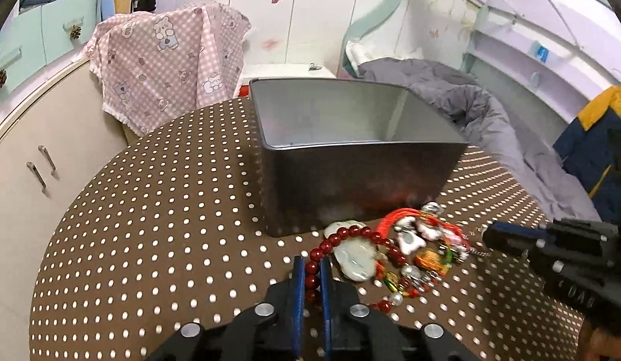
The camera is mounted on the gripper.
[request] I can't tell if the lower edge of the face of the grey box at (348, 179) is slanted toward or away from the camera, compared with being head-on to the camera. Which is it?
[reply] away from the camera
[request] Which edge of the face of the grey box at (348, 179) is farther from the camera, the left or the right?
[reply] the right edge
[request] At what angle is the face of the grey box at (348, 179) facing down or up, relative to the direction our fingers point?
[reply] down by 35°
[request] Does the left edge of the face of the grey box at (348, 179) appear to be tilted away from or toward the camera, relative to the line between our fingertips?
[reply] toward the camera
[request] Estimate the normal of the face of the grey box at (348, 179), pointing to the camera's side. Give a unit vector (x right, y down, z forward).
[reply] (0.28, 0.67, -0.69)
